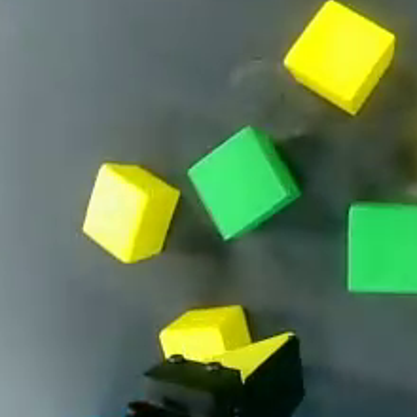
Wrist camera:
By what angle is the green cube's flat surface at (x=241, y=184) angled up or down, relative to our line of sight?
Down by 1 degree.
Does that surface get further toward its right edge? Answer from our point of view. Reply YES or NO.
NO
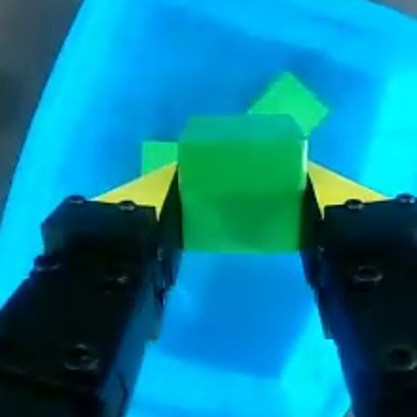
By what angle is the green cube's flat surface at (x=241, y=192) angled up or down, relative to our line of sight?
Down by 20 degrees.
